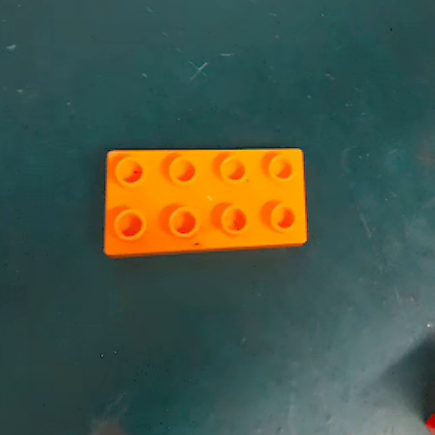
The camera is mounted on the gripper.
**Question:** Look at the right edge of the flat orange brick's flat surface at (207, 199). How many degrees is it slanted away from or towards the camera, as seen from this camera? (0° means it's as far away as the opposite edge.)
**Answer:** Towards by 2°

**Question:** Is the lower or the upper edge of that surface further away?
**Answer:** Upper

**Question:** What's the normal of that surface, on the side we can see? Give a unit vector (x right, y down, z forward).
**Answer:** x=-0.01, y=-0.13, z=-0.99

